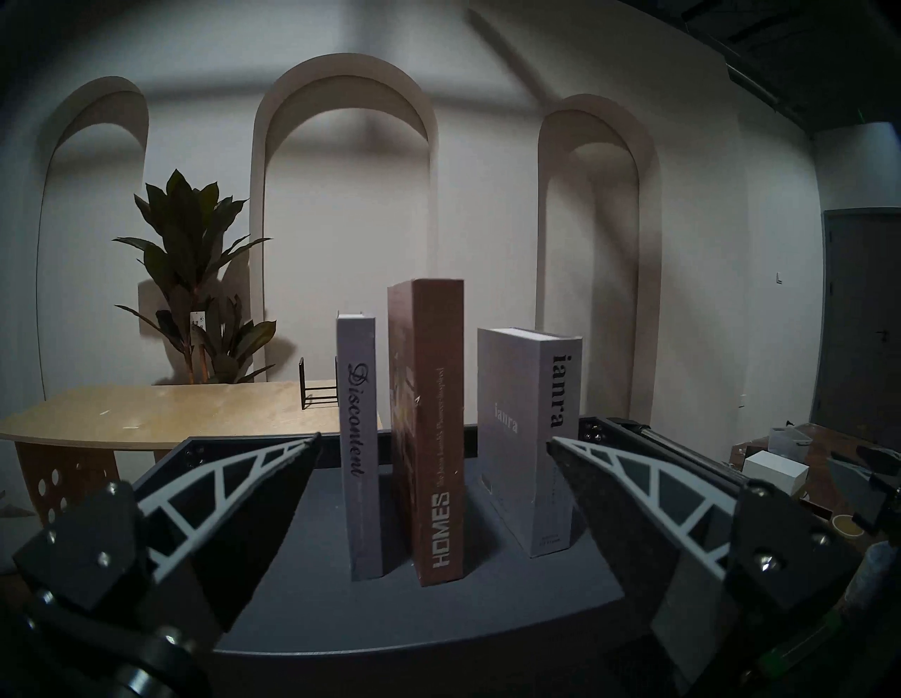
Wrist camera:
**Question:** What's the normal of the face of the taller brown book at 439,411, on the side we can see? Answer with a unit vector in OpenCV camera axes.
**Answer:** x=0.27, y=0.13, z=-0.95

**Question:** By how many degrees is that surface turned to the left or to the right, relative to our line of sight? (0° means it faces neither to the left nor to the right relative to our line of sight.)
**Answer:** right by 15°

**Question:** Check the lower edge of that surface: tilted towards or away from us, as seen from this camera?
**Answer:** away

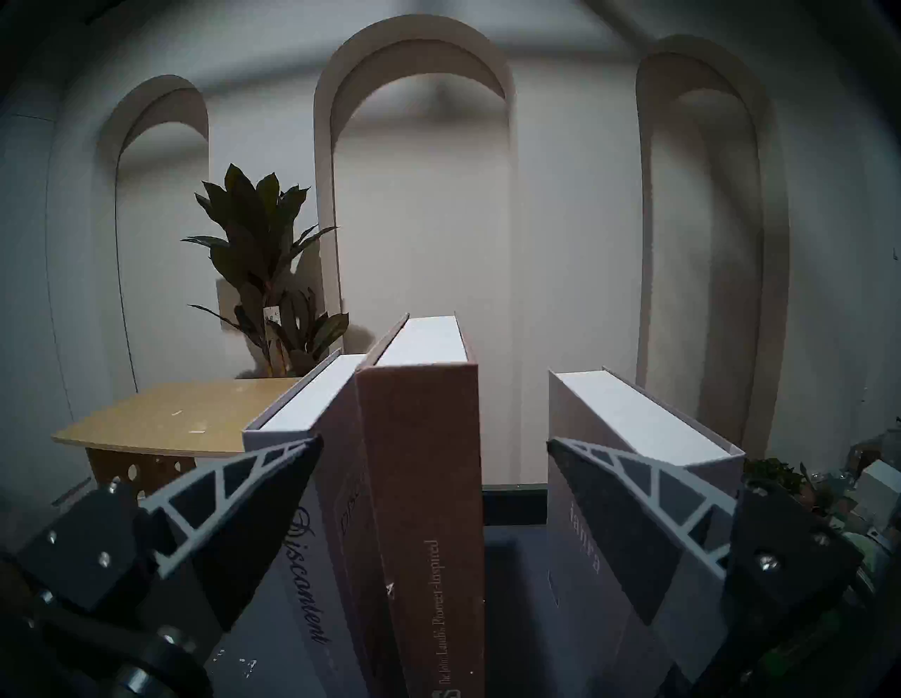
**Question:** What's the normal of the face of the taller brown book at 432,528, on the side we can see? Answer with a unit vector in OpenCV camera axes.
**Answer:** x=0.02, y=0.21, z=-0.98

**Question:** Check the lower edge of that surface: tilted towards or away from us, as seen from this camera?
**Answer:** away

